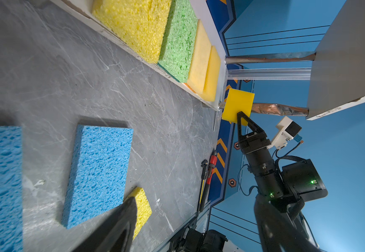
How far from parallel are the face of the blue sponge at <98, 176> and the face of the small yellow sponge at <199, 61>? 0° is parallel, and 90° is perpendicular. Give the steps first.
Normal (right, down, forward): (0.85, 0.14, -0.50)
Other normal: (0.85, 0.12, -0.52)
Result: 1°
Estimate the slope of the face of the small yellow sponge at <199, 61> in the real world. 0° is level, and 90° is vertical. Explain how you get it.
Normal (right, down, forward): (0.85, 0.12, -0.52)
Up: (0.86, 0.13, -0.50)
Result: 1°
